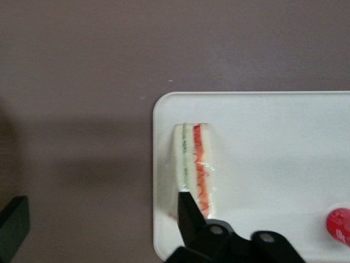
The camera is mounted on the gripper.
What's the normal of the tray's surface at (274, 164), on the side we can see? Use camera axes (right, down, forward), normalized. (0.08, 0.12, -0.99)
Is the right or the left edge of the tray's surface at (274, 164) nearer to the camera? Left
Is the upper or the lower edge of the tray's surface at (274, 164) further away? Lower
